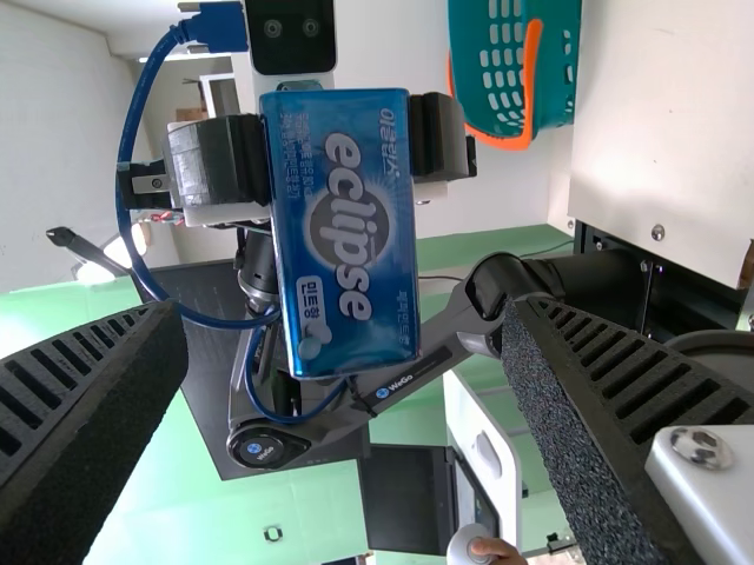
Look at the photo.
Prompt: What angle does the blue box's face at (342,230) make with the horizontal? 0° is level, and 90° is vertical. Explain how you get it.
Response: Normal (right, down, forward): x=0.18, y=0.20, z=-0.96
Up: x=-0.98, y=0.13, z=-0.14
Result: 89 deg

